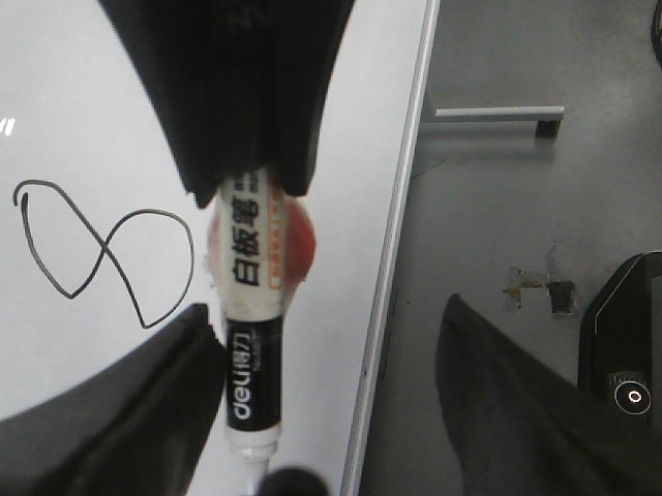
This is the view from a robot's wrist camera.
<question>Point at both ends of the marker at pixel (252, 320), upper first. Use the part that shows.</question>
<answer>(251, 167) and (253, 493)</answer>
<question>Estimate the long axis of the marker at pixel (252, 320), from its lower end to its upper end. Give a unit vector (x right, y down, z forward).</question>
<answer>x=0.01, y=-0.98, z=-0.19</answer>
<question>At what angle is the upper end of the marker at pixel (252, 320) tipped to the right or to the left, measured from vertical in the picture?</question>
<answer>0 deg</answer>
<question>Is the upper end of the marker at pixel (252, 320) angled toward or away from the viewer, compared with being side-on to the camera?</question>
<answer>toward</answer>
